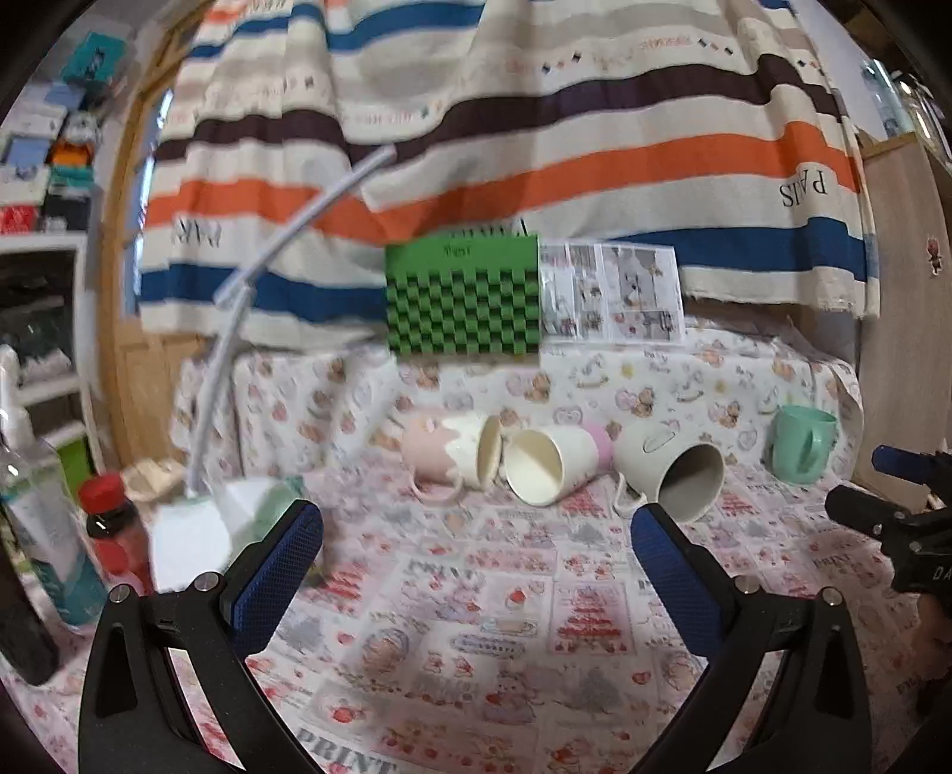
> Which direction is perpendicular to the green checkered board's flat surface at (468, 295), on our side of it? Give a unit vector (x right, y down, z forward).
[-0.14, 0.26, -0.95]
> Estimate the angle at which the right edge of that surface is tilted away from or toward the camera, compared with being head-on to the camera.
toward by 9°
